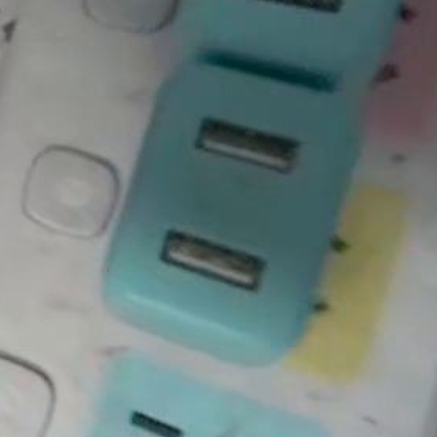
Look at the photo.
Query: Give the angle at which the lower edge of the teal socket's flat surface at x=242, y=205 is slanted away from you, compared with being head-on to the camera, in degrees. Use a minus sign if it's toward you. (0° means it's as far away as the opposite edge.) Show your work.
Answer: Normal (right, down, forward): (0.07, -0.12, -0.99)
Result: -7
